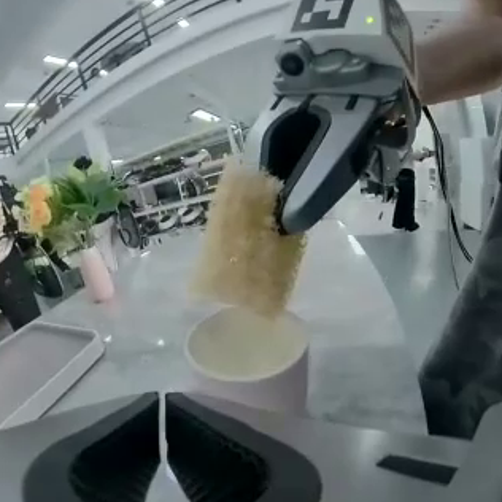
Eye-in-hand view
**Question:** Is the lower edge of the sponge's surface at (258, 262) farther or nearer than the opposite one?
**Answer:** farther

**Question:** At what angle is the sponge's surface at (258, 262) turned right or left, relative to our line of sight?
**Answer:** right by 31 deg

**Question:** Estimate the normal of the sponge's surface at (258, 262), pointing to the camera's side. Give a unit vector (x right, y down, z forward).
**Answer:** x=0.47, y=0.21, z=-0.86

